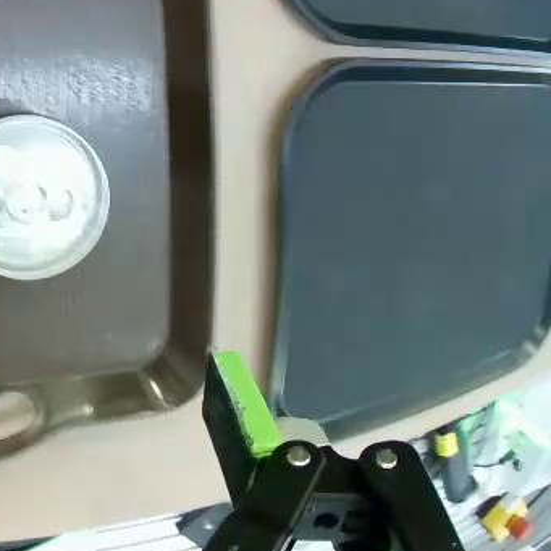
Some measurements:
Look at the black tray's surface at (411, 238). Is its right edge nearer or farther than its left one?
farther
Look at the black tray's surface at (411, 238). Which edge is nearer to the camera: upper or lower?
upper
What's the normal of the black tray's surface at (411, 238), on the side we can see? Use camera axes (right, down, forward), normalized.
x=0.49, y=0.32, z=-0.81
